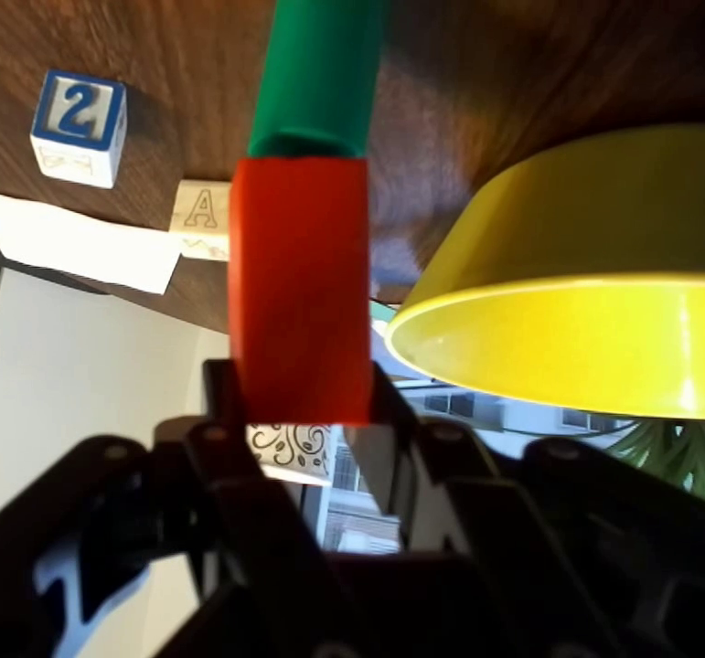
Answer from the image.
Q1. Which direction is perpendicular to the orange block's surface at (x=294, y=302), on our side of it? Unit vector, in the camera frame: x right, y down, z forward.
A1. x=0.27, y=-0.06, z=-0.96

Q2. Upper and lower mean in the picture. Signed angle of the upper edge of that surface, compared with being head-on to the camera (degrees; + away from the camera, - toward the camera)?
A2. 6

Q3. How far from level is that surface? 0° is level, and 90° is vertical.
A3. 81°

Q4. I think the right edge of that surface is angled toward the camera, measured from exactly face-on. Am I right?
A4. no

